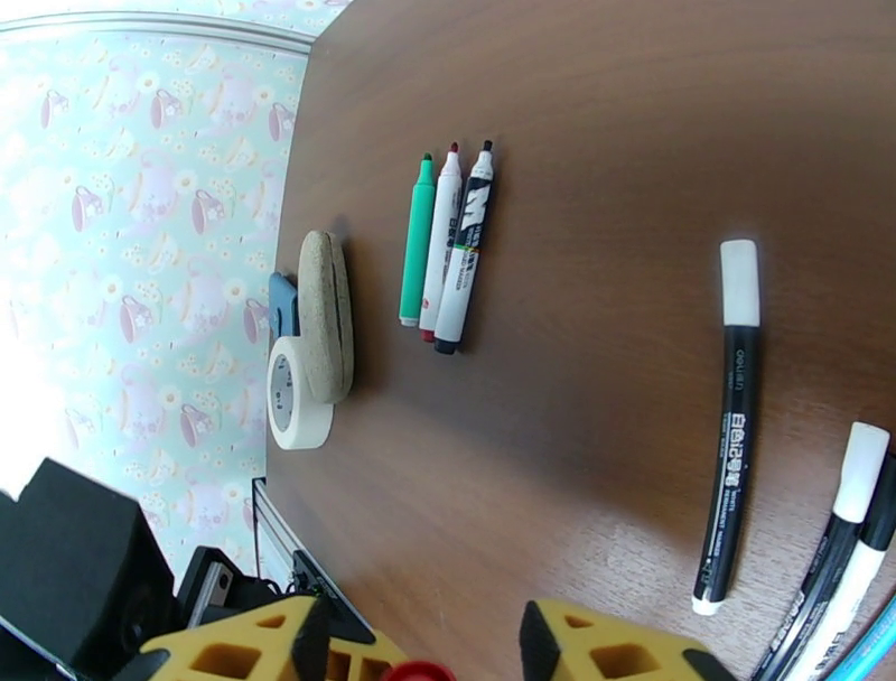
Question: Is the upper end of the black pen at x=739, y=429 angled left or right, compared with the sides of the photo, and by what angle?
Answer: 5° right

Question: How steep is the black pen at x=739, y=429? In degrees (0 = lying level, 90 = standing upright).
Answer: 0°

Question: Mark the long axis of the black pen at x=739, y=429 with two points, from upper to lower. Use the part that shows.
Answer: x=739, y=239 and x=703, y=615

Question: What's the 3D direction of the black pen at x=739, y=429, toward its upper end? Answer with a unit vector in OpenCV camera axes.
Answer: x=0.03, y=-1.00, z=0.03

